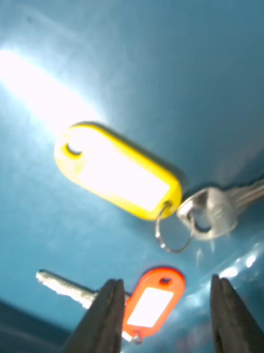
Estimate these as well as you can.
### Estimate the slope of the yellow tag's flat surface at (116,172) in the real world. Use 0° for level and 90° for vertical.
0 deg

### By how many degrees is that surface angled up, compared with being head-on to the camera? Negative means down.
-34

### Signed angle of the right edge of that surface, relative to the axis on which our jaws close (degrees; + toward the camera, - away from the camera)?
0

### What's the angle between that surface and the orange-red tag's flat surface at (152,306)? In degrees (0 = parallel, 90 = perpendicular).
1 deg

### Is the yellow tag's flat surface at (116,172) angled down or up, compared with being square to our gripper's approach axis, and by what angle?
down by 1 deg

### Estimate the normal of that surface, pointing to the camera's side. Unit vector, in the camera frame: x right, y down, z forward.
(-0.13, 0.56, -0.82)

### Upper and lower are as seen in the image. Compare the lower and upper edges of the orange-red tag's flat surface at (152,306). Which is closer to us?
upper

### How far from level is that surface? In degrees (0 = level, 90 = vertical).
1 deg

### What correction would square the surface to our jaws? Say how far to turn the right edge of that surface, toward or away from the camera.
turn it toward the camera by 1 deg

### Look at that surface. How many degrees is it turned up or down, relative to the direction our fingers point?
down by 1 deg

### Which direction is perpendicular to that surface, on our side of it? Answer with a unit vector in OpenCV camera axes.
(-0.12, 0.56, -0.82)

